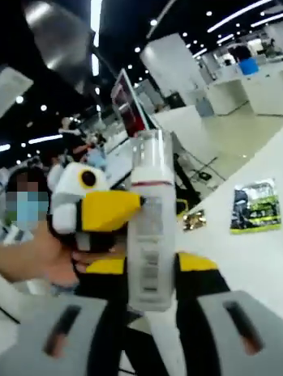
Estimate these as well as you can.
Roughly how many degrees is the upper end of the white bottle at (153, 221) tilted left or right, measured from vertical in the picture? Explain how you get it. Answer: Ends: upper (156, 130); lower (150, 311)
Result: 2 deg right
